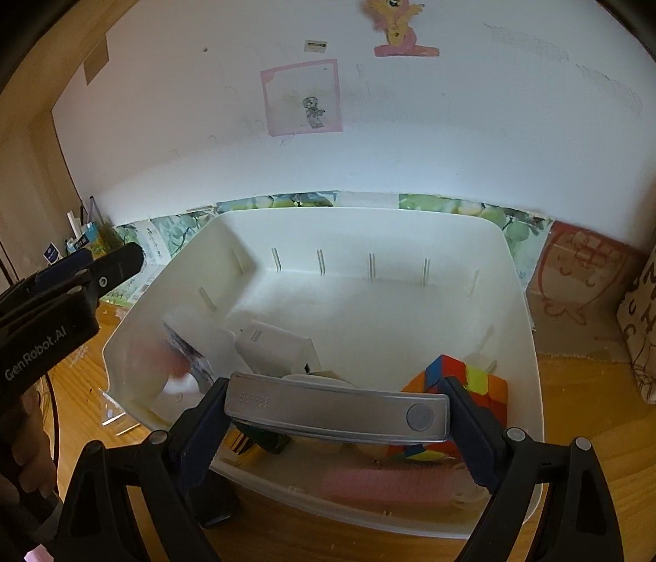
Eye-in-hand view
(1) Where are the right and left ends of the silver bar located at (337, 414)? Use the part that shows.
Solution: (450, 423) and (226, 391)
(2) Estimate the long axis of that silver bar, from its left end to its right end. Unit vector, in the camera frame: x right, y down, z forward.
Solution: x=0.99, y=0.12, z=-0.11
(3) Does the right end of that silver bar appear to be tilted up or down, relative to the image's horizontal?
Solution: Down.
